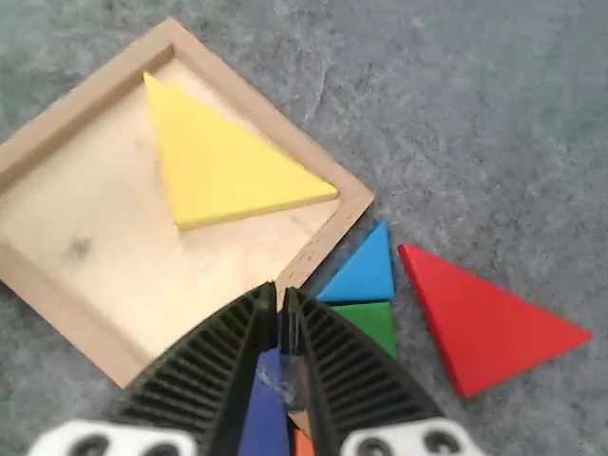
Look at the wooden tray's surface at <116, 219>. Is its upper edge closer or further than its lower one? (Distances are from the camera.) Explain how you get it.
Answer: Normal (right, down, forward): x=0.19, y=-0.23, z=-0.95
Result: further
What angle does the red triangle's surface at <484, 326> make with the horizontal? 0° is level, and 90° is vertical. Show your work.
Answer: Normal (right, down, forward): x=0.17, y=-0.26, z=-0.95
Up: x=0.19, y=-0.25, z=-0.95
Result: 1 deg
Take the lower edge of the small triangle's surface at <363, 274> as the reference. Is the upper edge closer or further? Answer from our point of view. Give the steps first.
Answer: Normal (right, down, forward): x=0.16, y=-0.26, z=-0.95
Result: further
